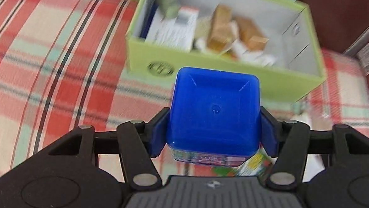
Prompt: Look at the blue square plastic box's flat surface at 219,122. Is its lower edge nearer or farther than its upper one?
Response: Nearer.

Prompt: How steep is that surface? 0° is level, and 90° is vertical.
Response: 14°.

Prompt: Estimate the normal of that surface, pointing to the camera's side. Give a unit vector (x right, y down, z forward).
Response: [-0.06, -0.33, -0.94]

